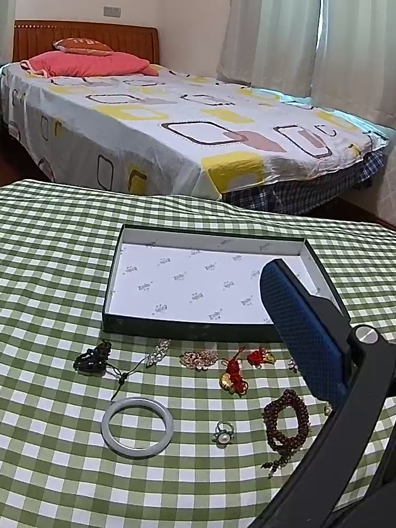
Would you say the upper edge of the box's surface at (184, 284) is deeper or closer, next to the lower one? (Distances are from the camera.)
Deeper

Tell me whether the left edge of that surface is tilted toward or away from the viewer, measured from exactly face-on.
Toward

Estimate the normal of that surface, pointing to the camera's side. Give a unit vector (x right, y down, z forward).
x=0.18, y=-0.78, z=-0.59

